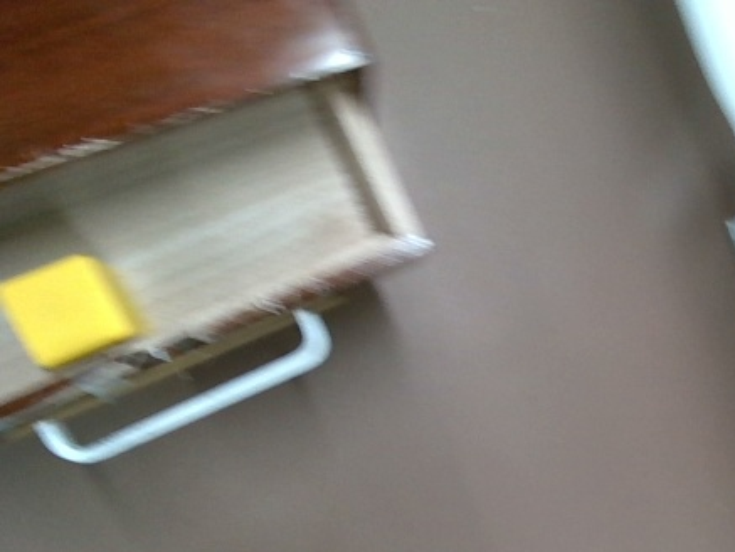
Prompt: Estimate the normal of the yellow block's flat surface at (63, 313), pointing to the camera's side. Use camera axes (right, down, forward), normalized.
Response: x=-0.01, y=-0.17, z=-0.99

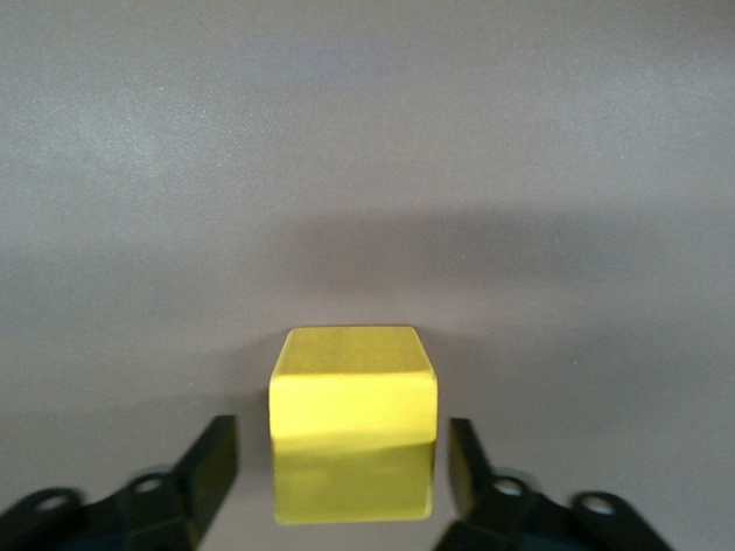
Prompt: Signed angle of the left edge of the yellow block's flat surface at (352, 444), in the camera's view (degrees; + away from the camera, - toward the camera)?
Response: -2

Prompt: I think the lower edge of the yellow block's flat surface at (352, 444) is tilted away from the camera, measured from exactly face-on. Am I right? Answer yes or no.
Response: Yes.

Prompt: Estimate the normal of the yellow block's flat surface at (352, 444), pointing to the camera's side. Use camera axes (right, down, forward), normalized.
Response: x=0.06, y=0.16, z=-0.99

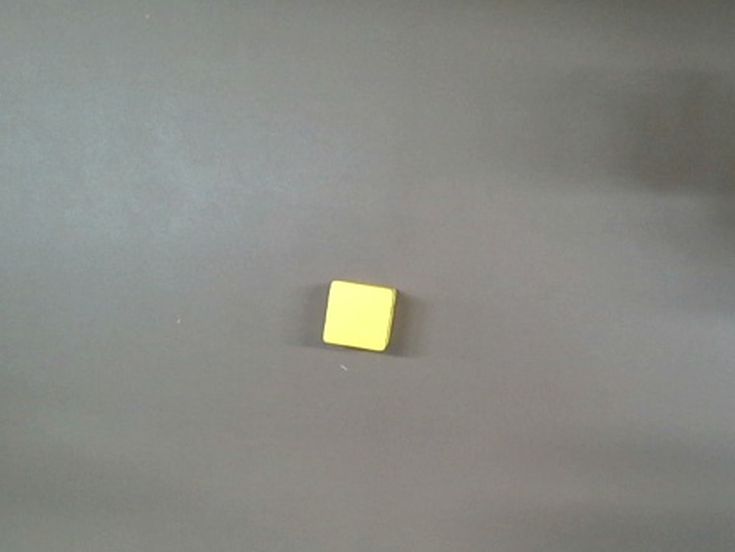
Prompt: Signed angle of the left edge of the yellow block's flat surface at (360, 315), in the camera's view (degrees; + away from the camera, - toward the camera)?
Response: 7

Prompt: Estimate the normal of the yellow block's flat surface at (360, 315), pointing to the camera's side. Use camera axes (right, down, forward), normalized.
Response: x=-0.11, y=-0.06, z=-0.99

